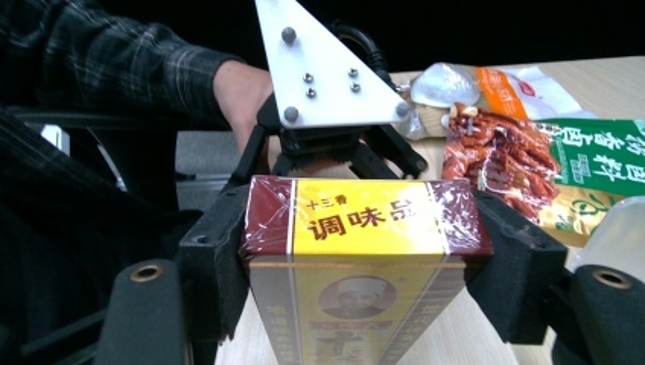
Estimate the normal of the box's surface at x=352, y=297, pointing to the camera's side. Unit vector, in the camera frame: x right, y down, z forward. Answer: (0.04, 0.74, -0.67)
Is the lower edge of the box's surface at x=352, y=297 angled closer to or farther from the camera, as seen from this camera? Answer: Farther from the camera
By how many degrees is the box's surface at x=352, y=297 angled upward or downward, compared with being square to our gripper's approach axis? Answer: Downward by 30°
